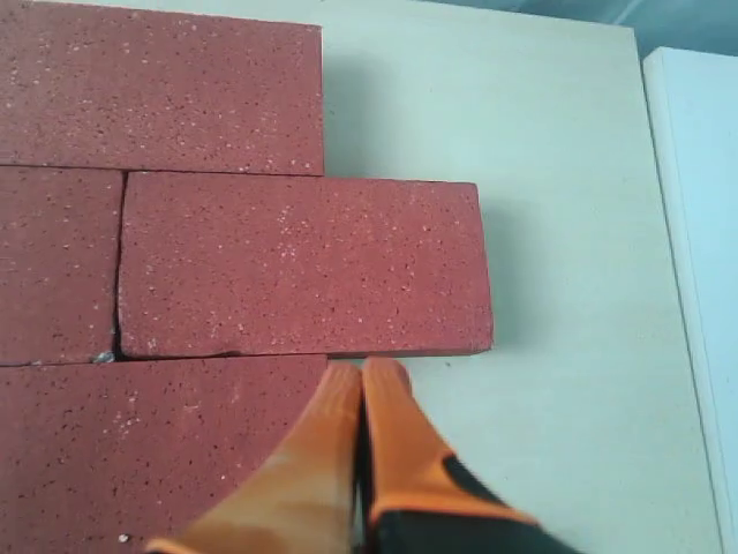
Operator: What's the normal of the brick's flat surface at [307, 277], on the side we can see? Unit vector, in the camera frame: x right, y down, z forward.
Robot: (0.18, -0.21, -0.96)
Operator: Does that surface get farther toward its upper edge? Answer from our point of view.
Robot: yep
